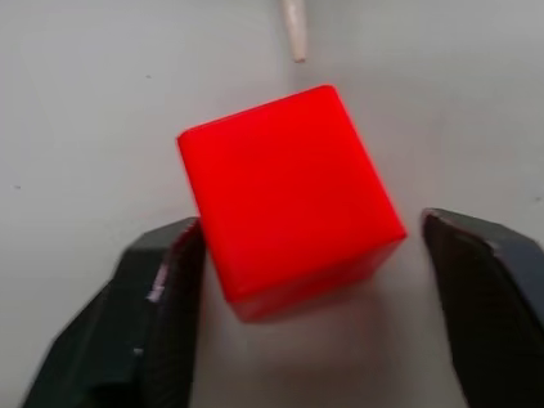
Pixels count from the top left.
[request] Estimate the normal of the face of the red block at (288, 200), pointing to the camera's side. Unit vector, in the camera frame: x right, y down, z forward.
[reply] x=-0.03, y=-0.37, z=-0.93
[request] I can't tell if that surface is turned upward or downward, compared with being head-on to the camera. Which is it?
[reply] upward
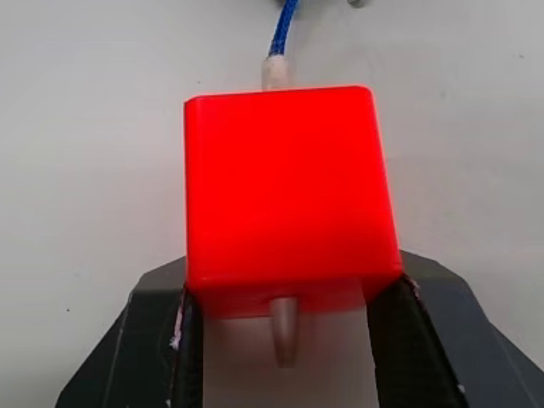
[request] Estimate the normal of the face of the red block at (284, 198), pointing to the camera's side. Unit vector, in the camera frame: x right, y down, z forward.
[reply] x=0.00, y=-0.33, z=-0.94
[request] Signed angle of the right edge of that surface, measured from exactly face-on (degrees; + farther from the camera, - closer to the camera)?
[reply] 2
